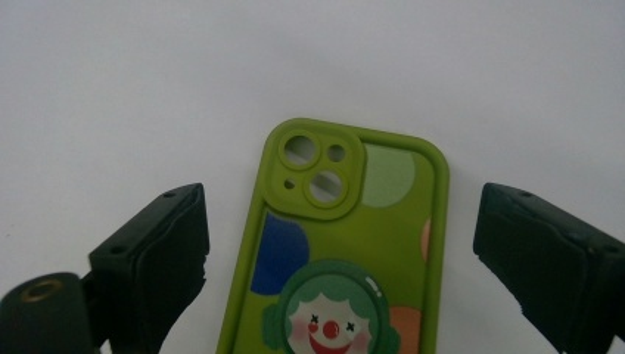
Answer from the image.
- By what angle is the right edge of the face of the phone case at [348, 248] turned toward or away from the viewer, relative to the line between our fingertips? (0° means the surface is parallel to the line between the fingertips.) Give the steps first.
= Normal (right, down, forward): [0.04, -0.27, -0.96]
Line between the fingertips: [1.00, 0.01, 0.01]
Result: 2 degrees away from the viewer.
